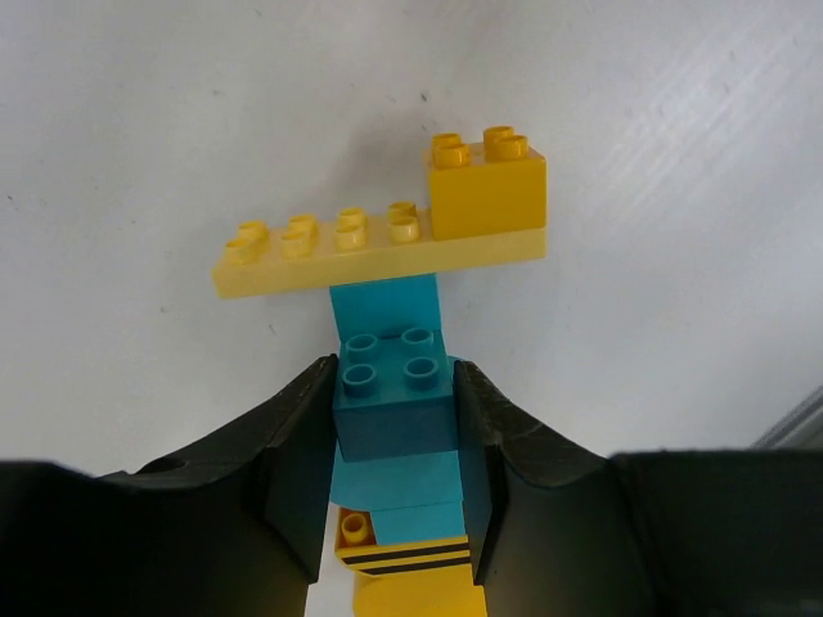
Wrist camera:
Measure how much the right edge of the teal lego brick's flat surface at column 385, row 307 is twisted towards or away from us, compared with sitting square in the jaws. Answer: 3° away
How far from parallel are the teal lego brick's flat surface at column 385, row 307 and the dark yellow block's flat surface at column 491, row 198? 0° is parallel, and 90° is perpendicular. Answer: 11°
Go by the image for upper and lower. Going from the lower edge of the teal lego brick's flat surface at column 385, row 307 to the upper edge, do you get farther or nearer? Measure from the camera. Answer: Nearer
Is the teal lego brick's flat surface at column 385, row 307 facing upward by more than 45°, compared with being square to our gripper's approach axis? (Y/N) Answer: N
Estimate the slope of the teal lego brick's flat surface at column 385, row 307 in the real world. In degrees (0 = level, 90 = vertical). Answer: 6°
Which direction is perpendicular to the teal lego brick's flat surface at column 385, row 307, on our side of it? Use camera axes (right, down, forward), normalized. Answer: (0.05, 0.28, -0.96)
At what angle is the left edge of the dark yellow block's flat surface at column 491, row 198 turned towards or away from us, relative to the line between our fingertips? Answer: 3° towards
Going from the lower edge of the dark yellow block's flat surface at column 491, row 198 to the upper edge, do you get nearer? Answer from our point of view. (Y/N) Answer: Y
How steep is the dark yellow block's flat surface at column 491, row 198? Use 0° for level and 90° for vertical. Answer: 6°
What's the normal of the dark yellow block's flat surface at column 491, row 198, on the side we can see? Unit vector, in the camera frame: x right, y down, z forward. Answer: (0.04, 0.46, -0.89)
